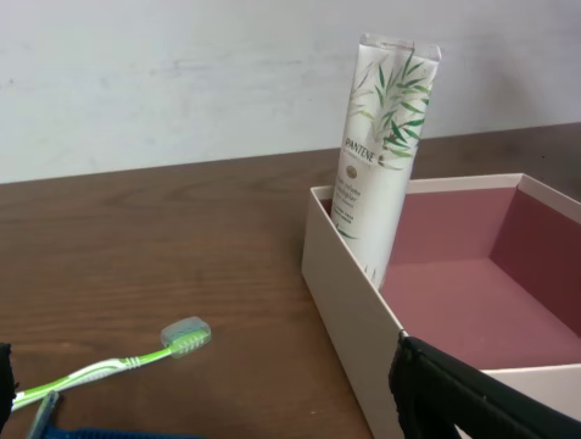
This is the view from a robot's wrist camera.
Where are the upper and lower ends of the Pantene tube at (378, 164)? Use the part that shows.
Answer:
(399, 34) and (358, 282)
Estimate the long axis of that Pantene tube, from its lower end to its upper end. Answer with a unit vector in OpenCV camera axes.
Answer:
(0.07, -0.91, -0.40)
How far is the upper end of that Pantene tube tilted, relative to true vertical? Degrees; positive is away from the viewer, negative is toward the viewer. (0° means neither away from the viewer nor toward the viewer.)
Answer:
7
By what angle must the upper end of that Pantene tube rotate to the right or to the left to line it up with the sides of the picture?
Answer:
Turn it 9° left.
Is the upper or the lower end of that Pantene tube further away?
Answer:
Lower.
